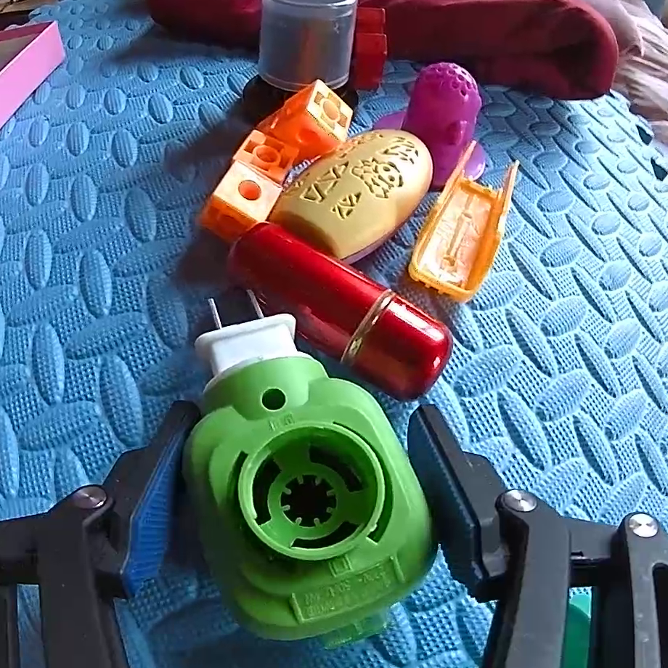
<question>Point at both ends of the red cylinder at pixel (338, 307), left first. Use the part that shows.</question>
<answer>(239, 236) and (436, 379)</answer>
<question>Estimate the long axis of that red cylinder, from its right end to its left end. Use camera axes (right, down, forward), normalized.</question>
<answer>x=-0.78, y=-0.59, z=0.20</answer>
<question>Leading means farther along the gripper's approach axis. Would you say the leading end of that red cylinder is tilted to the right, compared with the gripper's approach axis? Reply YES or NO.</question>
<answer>NO</answer>
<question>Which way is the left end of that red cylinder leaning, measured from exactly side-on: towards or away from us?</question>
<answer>away from us</answer>
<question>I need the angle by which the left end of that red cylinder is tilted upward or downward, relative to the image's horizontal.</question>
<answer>36 deg upward</answer>
